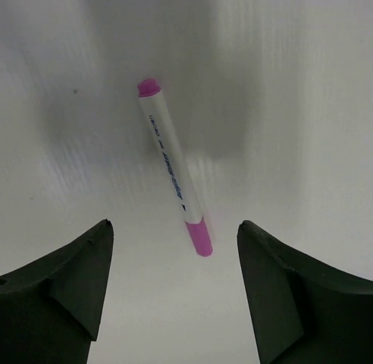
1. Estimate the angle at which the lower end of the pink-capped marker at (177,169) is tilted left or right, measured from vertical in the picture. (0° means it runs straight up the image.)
20 degrees right
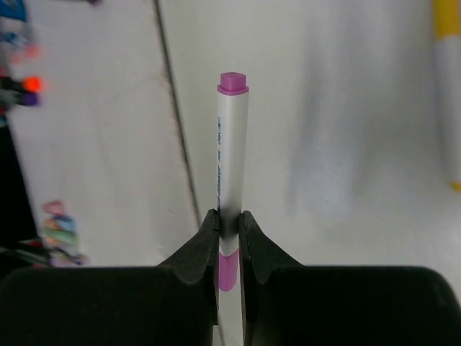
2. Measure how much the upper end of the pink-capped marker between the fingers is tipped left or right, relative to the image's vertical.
2 degrees right
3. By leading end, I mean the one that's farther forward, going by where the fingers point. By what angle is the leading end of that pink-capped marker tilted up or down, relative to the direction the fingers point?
70 degrees up
